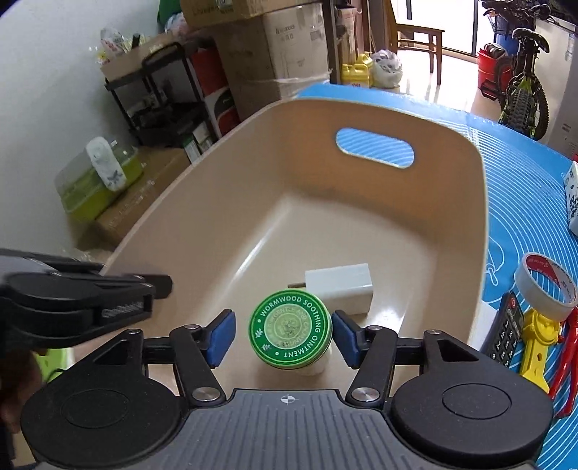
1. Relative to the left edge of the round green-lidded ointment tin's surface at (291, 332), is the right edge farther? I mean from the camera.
Nope.
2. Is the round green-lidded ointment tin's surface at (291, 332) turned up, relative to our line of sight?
Yep.
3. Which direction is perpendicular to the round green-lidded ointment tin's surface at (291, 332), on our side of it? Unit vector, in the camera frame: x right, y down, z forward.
(-0.20, -0.61, -0.76)
